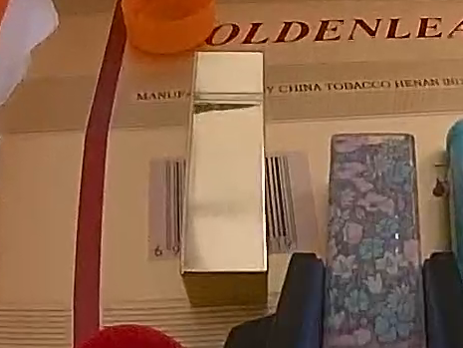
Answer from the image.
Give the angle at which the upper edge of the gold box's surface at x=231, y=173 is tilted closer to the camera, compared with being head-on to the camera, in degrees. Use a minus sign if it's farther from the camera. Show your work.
Normal (right, down, forward): [-0.04, -0.53, -0.85]
Result: -32

